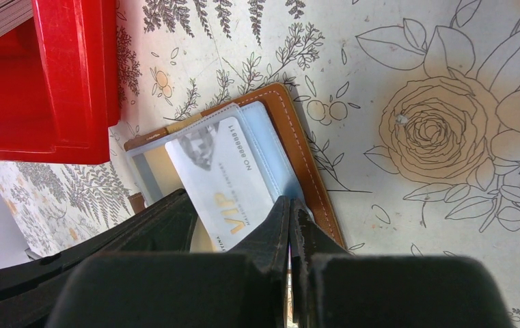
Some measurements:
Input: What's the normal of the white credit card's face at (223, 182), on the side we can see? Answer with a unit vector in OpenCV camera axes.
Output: x=-0.42, y=0.38, z=-0.82
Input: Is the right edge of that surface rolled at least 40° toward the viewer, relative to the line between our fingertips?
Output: Nope.
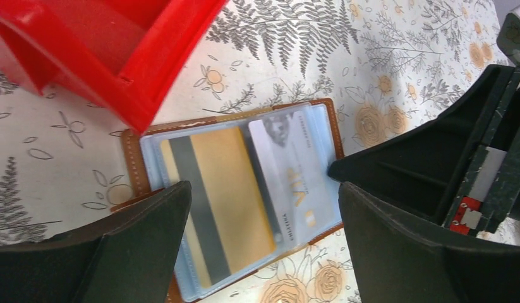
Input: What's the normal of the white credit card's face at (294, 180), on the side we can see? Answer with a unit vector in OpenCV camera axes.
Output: x=0.49, y=-0.15, z=-0.86
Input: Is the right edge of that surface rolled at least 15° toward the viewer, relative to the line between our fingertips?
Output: Nope.
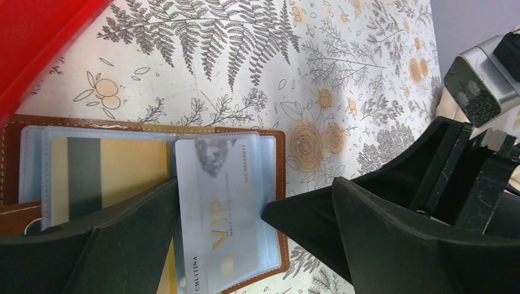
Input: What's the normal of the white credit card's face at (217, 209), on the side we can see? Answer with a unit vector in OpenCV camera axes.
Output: x=0.66, y=-0.07, z=-0.75
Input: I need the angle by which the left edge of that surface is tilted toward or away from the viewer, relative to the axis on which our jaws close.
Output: 41° toward.
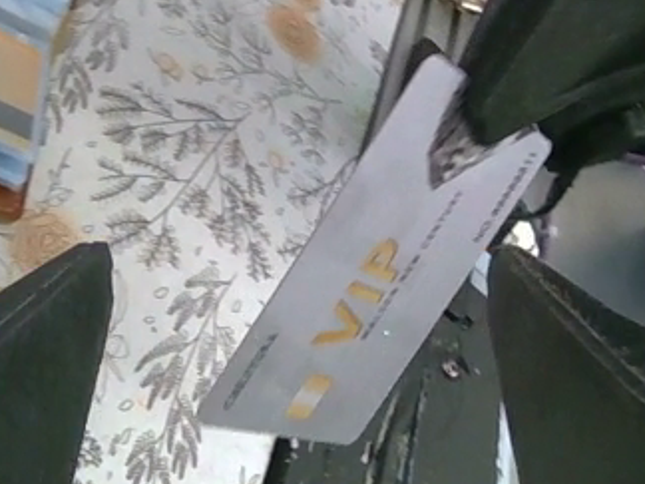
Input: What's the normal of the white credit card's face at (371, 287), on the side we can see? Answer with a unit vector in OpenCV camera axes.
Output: x=0.48, y=0.56, z=-0.67
